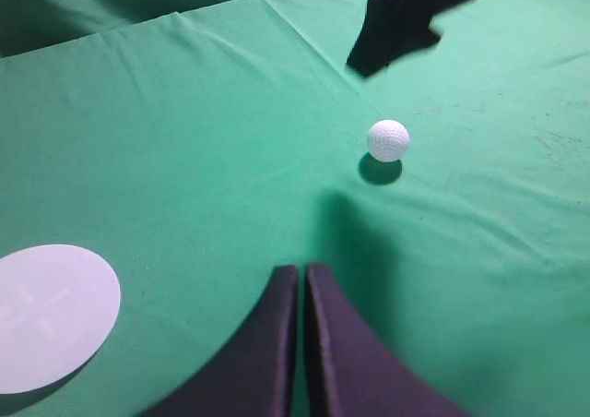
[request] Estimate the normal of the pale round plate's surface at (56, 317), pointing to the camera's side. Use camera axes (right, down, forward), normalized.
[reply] x=0.06, y=-0.64, z=-0.77
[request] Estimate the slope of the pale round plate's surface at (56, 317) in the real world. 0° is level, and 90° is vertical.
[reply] 5 deg
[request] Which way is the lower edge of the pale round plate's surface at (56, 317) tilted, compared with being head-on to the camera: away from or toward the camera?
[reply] Toward
